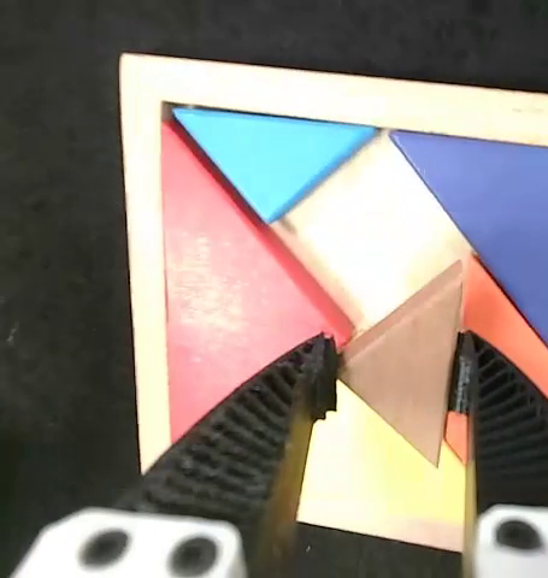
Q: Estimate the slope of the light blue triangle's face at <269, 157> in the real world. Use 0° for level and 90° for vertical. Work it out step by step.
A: Normal (right, down, forward): [-0.30, 0.27, -0.91]
Up: [-0.32, 0.29, -0.90]
Result: 1°
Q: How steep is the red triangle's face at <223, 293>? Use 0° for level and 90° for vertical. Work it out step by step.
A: Normal (right, down, forward): [-0.35, 0.30, -0.89]
Up: [-0.32, 0.29, -0.90]
Result: 2°
